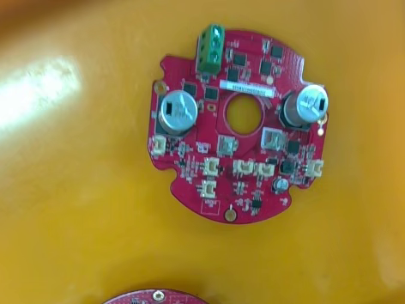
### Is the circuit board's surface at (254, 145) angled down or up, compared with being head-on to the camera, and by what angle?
Up by 6 degrees

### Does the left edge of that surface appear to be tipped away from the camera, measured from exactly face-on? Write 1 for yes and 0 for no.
0

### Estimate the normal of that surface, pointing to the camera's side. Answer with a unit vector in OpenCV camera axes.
x=0.21, y=-0.10, z=-0.97

